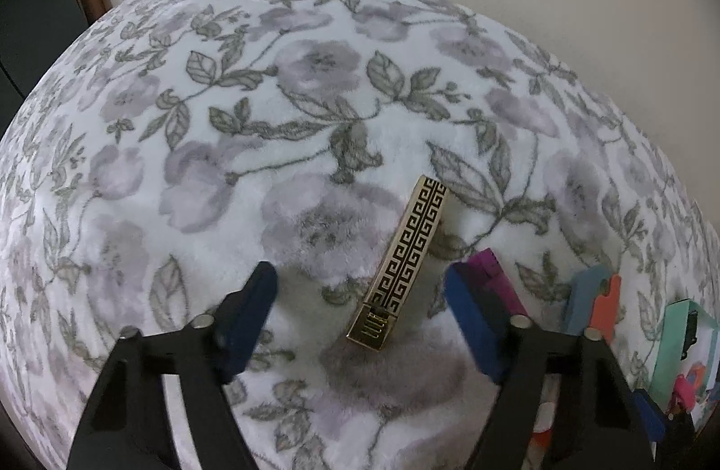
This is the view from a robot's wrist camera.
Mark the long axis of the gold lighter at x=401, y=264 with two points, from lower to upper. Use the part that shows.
x=363, y=345 and x=435, y=180
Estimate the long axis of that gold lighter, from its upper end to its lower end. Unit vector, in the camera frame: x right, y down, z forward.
[-0.43, 0.86, -0.28]
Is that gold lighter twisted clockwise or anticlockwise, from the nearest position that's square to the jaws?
clockwise
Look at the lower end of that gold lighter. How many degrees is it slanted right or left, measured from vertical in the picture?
24° left
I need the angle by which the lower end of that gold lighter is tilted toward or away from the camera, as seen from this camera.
16° toward
